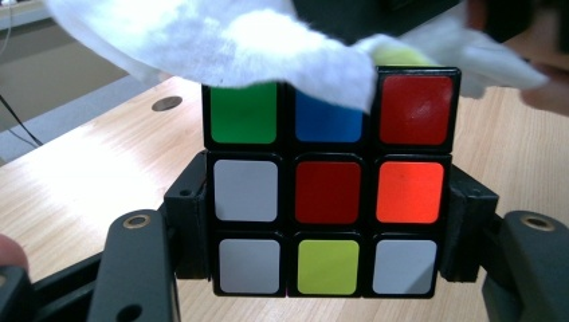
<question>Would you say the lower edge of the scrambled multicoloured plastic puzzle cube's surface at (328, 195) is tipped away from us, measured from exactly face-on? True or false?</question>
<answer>True.</answer>
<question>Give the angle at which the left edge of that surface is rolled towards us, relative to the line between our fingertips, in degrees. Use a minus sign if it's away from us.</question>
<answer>-3</answer>
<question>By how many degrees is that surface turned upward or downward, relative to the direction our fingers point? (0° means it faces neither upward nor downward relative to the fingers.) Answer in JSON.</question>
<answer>{"direction": "up", "degrees": 7}</answer>
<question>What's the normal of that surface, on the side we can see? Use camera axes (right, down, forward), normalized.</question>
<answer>[-0.05, 0.19, -0.98]</answer>
